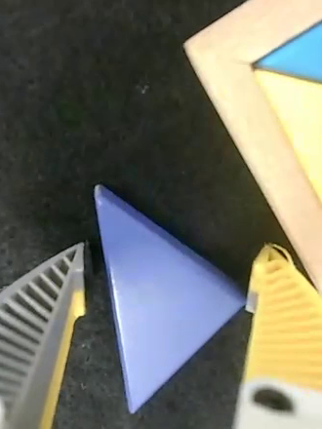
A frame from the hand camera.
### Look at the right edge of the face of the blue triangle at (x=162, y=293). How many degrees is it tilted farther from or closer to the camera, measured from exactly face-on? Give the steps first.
Normal (right, down, forward): (0.07, 0.35, -0.93)
Result: 4° farther

